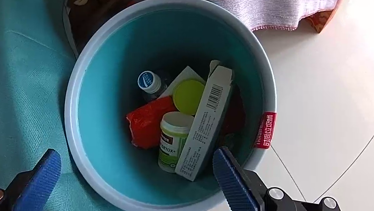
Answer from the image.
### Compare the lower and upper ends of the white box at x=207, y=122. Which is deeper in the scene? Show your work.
Ends: lower x=185, y=178; upper x=225, y=65
Axis, upper to lower (right, down, forward): x=-0.30, y=0.93, z=0.22
Result: The lower end.

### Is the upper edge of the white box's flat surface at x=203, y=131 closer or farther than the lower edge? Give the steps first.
Normal (right, down, forward): x=-0.42, y=0.08, z=-0.91
Result: Closer.

